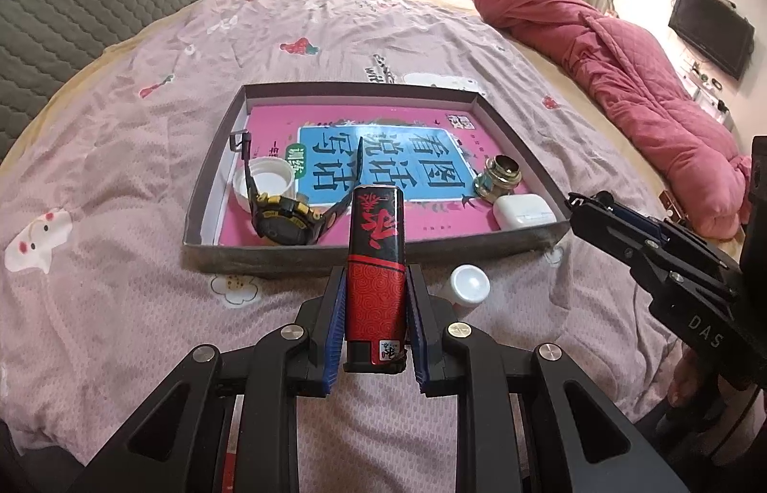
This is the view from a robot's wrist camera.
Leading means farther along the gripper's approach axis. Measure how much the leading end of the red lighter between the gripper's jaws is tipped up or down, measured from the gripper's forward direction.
45° up.
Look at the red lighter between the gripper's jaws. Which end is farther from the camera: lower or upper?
Upper.
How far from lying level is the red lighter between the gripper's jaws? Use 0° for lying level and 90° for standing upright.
12°.
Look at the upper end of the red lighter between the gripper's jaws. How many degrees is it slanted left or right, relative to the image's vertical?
1° right.
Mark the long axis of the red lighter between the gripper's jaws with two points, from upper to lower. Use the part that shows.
378,184 and 376,373
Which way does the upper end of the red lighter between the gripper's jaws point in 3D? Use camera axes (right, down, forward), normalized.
(0.00, -0.94, 0.35)
